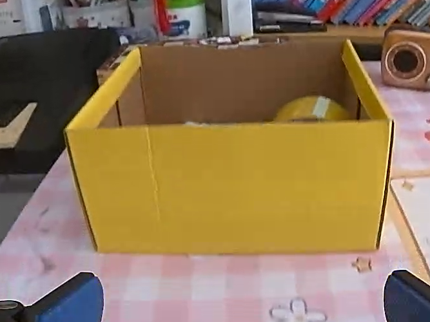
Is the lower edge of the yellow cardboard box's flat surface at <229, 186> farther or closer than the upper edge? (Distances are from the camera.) Farther
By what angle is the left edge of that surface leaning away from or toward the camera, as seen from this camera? Away by 5°
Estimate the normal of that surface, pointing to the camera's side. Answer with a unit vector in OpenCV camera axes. [-0.10, 0.51, -0.85]
